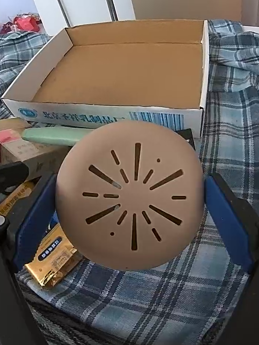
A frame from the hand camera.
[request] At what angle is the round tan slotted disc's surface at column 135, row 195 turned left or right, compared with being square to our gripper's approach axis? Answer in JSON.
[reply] {"direction": "right", "degrees": 4}
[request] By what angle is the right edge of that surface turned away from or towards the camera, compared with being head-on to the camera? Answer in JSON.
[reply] {"direction": "away", "degrees": 5}
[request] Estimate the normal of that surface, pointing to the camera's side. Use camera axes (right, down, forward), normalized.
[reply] [0.06, -0.08, -0.99]
